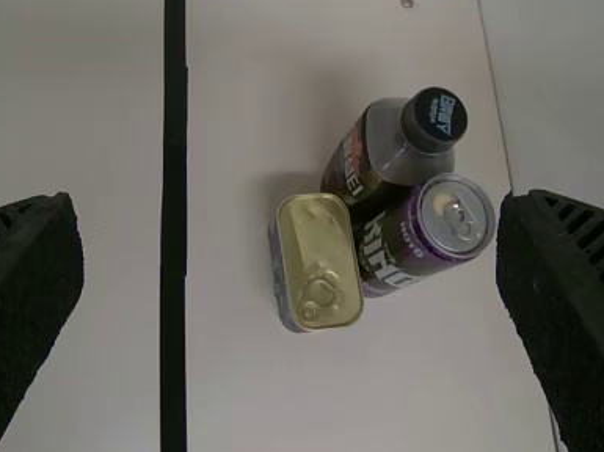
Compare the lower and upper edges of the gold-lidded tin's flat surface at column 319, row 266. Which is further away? upper
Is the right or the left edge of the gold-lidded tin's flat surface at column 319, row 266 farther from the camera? right
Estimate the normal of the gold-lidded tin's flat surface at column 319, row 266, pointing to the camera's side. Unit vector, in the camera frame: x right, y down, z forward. [0.19, -0.22, -0.96]
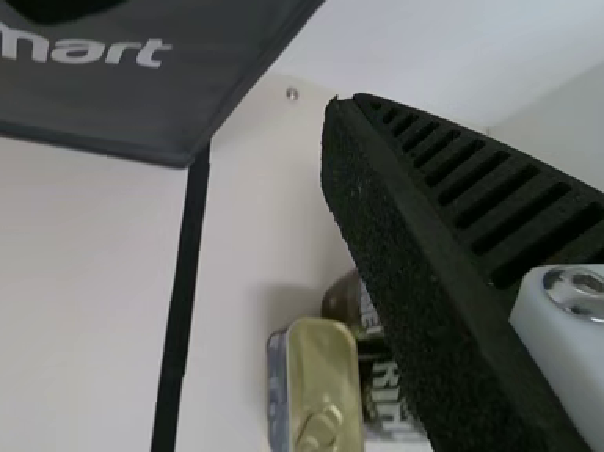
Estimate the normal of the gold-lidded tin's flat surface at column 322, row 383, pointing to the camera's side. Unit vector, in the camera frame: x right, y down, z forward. [0.38, -0.26, -0.89]
